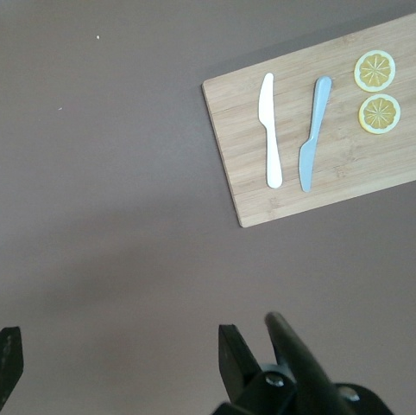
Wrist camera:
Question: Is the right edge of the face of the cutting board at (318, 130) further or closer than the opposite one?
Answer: Further

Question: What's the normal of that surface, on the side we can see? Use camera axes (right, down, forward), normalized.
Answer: x=0.14, y=0.11, z=-0.99

